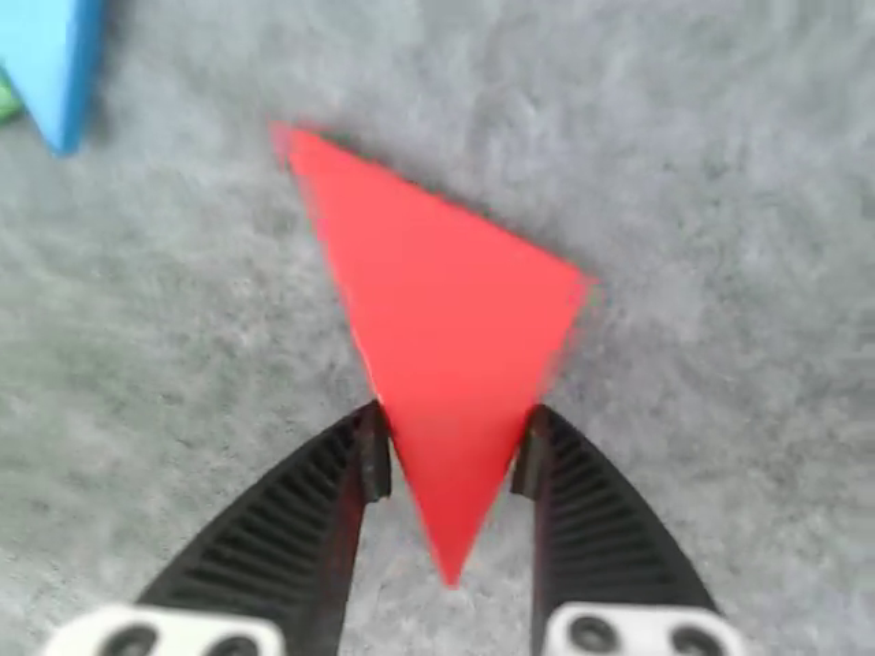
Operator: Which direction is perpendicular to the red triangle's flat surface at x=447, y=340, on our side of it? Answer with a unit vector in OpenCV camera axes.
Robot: x=-0.02, y=0.23, z=-0.97
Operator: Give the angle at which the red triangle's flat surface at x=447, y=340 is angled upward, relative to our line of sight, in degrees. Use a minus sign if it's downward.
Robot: -14
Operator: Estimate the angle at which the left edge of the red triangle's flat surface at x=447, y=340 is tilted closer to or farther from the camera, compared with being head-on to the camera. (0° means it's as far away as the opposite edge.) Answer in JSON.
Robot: {"direction": "none", "degrees": 0}
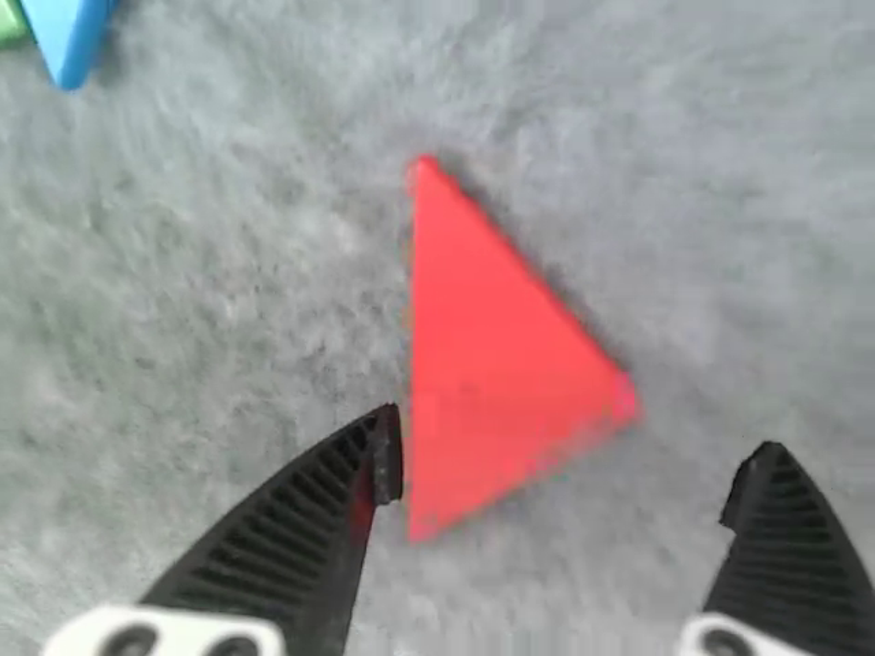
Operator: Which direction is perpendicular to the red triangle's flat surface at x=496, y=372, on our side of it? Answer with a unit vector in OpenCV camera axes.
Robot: x=-0.15, y=0.44, z=-0.89
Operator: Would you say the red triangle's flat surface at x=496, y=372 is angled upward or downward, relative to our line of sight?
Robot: down
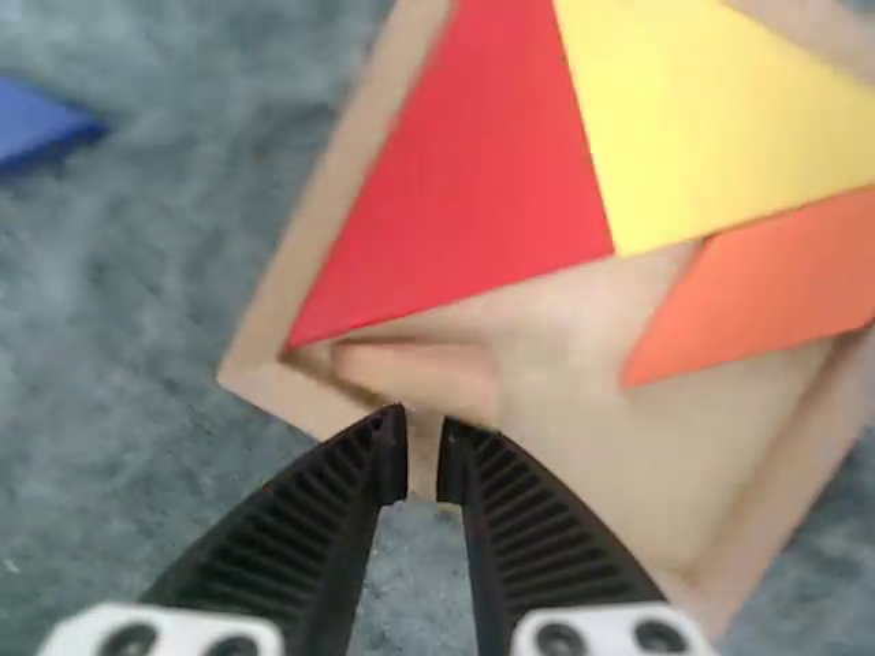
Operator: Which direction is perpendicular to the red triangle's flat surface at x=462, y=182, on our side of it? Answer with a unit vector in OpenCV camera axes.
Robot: x=-0.08, y=0.13, z=-0.99
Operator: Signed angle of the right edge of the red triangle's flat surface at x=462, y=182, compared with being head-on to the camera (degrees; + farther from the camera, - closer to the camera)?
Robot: -2
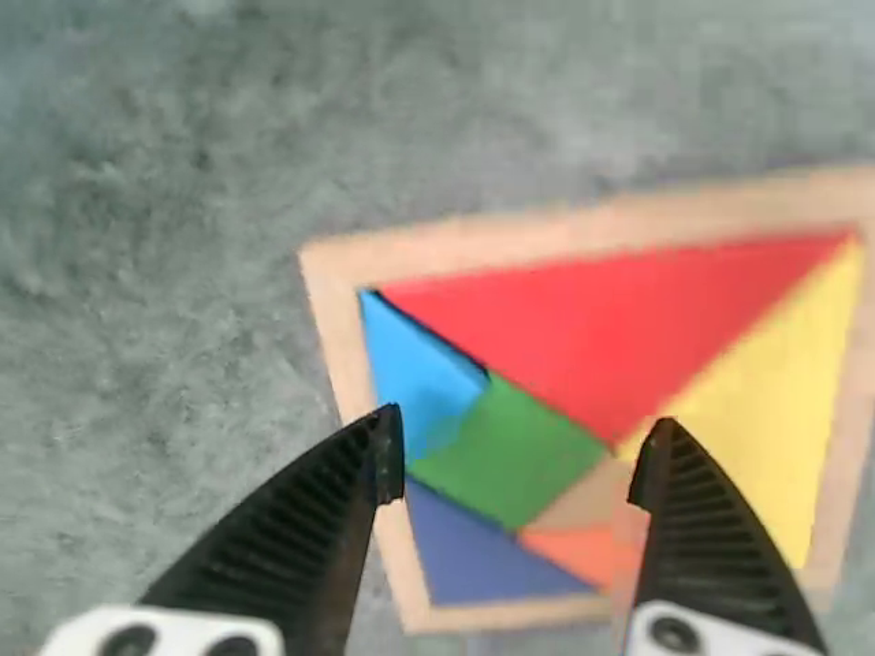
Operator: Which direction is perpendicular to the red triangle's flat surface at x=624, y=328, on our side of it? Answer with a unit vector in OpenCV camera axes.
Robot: x=-0.02, y=0.45, z=-0.89
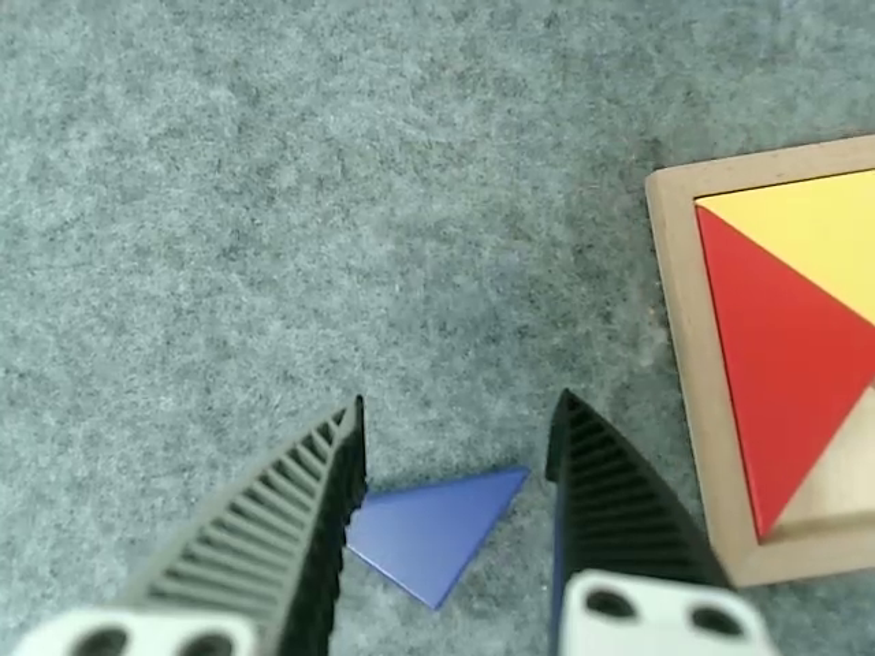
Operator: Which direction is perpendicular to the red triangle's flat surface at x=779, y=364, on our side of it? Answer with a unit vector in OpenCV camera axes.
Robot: x=-0.04, y=-0.07, z=-1.00
